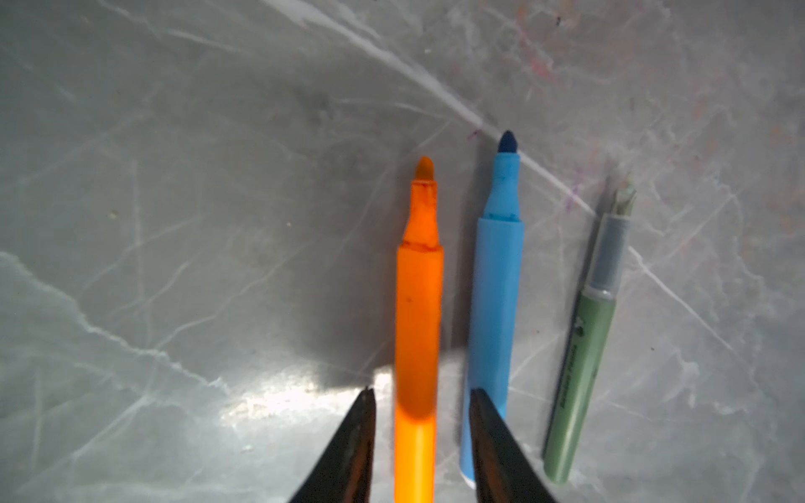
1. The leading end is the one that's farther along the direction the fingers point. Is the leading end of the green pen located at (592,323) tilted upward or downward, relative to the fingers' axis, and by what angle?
up by 69°
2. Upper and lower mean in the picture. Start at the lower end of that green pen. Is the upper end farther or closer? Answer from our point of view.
closer
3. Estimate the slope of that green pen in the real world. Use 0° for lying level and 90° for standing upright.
4°
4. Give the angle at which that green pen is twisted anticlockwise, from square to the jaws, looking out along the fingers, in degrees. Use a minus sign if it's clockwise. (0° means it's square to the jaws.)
-12
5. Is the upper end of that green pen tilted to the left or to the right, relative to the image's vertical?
right
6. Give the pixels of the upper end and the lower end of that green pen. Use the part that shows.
(628,176) and (553,481)
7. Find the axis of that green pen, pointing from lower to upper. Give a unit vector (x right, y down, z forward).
x=0.19, y=-0.97, z=-0.13
